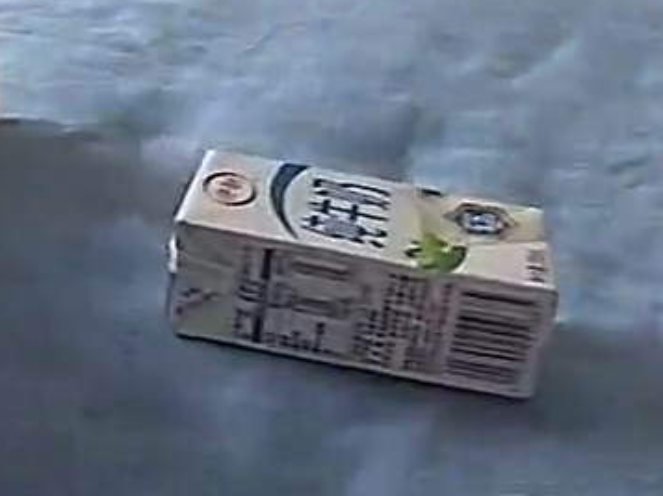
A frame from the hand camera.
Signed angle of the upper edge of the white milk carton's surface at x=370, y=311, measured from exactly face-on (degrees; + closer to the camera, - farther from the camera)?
29
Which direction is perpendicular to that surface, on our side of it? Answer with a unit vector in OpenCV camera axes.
x=-0.11, y=0.44, z=-0.89
